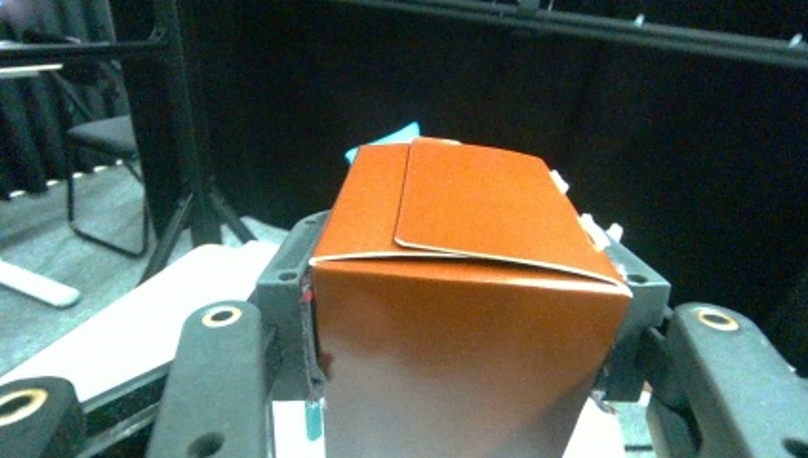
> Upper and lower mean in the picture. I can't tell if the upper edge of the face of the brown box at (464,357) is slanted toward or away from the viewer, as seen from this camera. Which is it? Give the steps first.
Normal (right, down, forward): x=-0.04, y=0.45, z=-0.89
Result: toward
